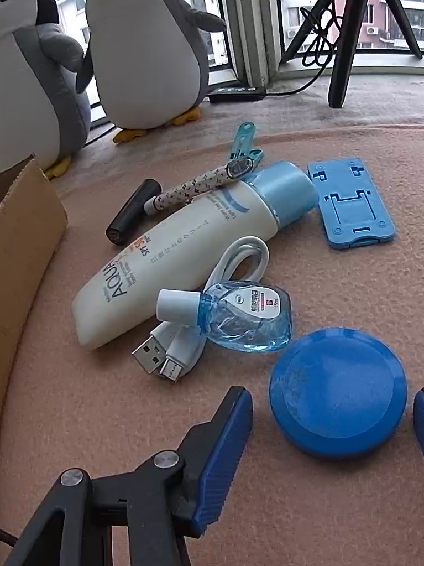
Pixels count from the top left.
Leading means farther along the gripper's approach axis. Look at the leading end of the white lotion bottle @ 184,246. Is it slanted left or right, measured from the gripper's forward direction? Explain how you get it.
Ends: right 306,173; left 72,332
Axis, left to right (right, down, forward): (0.82, -0.56, 0.06)
Fingers: (0.33, -0.19, 0.92)
Result: Right.
